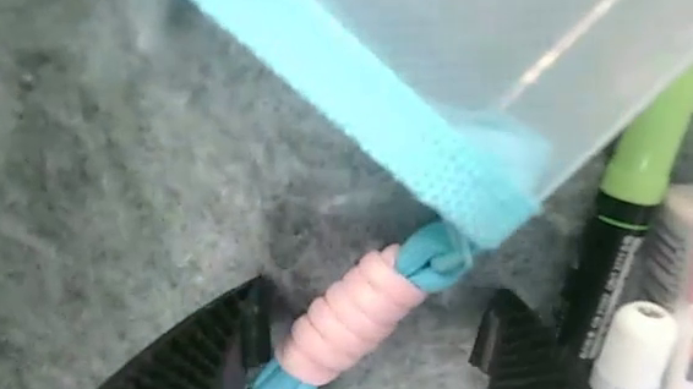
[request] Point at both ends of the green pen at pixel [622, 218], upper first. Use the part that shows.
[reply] [682, 67] and [565, 358]
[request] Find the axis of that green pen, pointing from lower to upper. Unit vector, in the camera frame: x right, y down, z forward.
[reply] [0.19, -0.93, -0.32]
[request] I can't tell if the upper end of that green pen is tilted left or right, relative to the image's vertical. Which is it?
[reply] Right
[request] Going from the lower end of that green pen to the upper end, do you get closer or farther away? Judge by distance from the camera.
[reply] Closer
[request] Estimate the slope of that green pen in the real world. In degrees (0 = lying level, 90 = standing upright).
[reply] 3°
